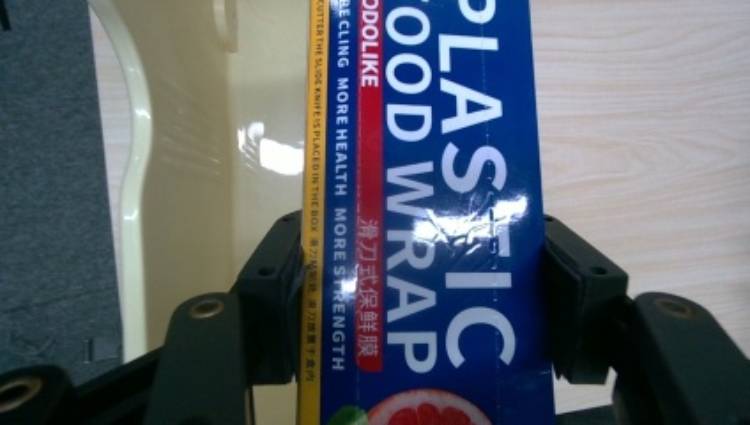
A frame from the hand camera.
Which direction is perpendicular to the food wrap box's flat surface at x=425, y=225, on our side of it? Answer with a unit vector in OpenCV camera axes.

(0.07, -0.17, -0.98)

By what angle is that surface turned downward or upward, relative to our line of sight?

Upward by 8°.

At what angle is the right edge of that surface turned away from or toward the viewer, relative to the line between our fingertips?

Away from the viewer by 4°.

